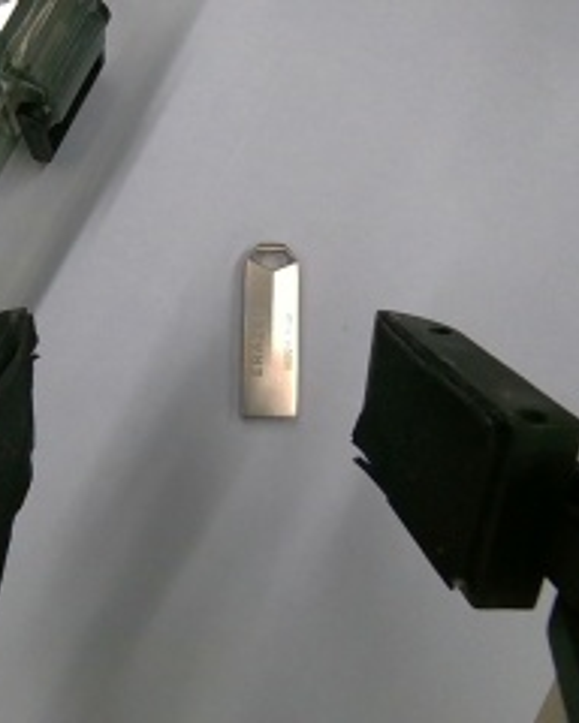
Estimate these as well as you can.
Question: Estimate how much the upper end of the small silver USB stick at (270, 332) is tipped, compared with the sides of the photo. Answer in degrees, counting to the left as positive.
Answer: -2

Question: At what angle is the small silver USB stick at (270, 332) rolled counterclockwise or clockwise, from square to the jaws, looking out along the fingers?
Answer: clockwise by 2°

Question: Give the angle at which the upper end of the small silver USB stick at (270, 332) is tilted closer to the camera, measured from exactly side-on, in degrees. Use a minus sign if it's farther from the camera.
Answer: -5

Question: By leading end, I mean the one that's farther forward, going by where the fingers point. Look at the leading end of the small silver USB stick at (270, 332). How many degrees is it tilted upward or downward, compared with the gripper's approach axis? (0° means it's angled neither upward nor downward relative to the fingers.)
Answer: upward by 70°

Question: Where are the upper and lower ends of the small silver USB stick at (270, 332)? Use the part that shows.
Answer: (273, 245) and (267, 417)

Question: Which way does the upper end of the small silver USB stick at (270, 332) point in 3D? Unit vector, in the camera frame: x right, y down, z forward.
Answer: x=0.03, y=-1.00, z=0.04

